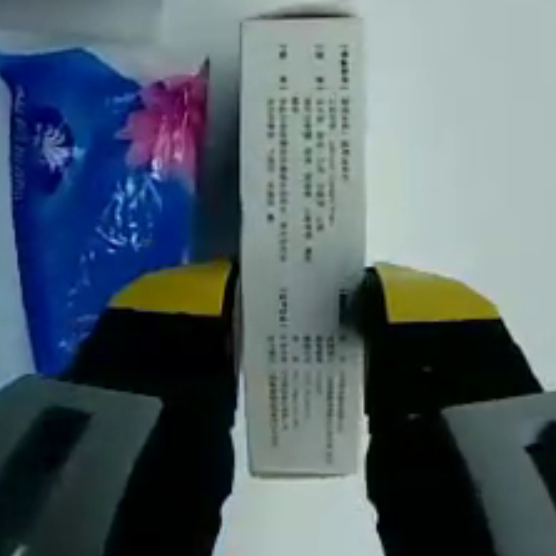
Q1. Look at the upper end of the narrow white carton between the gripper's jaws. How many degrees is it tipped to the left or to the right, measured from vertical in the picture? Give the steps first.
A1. Ends: upper (305, 15); lower (301, 476)
Result: 0°

